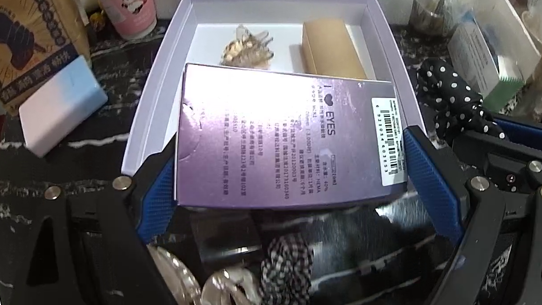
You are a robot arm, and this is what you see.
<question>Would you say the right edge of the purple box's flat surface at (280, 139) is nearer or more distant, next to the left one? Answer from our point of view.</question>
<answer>more distant</answer>
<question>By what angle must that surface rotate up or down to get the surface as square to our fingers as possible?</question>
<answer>turn it down by 43°</answer>
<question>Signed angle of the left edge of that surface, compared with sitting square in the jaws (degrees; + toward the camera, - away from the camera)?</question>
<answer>18</answer>
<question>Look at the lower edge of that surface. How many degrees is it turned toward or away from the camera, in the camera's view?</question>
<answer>toward the camera by 8°</answer>
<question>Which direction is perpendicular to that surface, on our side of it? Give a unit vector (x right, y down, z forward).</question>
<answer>x=0.23, y=-0.09, z=-0.97</answer>
